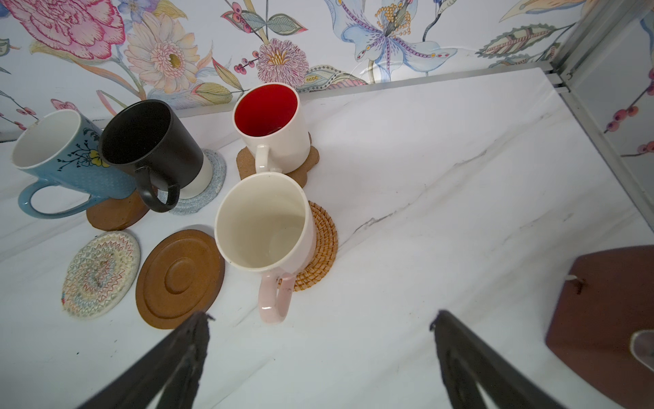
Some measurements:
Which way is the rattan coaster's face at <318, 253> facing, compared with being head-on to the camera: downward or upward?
up
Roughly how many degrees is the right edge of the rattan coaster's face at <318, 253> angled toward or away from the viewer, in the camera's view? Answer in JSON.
{"direction": "toward", "degrees": 8}
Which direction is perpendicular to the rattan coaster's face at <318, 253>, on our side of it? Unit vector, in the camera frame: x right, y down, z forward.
(-0.10, -0.40, -0.91)
